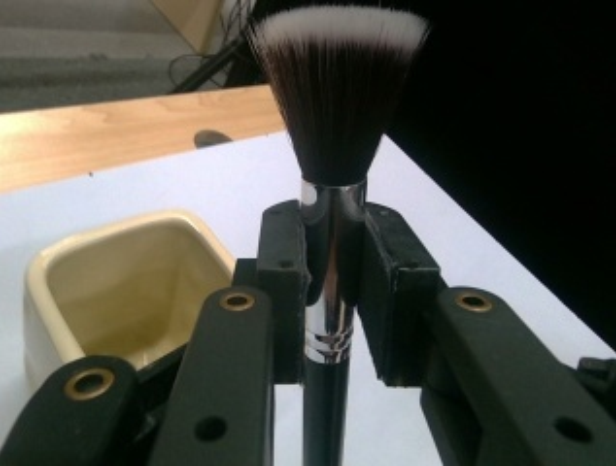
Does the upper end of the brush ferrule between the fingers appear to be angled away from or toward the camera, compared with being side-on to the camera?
Toward the camera

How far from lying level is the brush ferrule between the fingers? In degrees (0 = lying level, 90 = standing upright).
52 degrees

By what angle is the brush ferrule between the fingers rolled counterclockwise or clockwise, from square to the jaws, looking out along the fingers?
1 degree clockwise

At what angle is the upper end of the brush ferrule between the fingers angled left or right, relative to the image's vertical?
3 degrees right

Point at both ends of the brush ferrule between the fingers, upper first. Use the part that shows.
336,180 and 327,362

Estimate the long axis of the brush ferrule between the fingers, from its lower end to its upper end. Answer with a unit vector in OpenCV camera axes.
x=0.03, y=-0.95, z=-0.30

